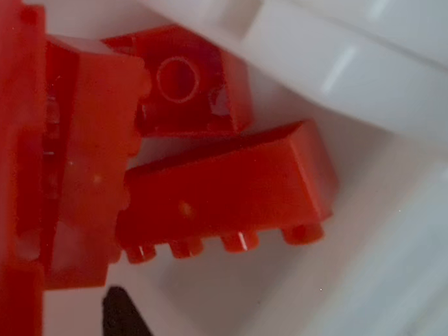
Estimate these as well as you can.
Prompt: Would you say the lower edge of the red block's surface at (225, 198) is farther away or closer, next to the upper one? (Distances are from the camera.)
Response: farther away

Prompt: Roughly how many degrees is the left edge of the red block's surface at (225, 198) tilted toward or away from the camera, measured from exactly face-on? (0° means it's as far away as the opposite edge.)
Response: away by 16 deg

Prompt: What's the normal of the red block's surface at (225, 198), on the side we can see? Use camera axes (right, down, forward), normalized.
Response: x=-0.25, y=0.25, z=-0.93

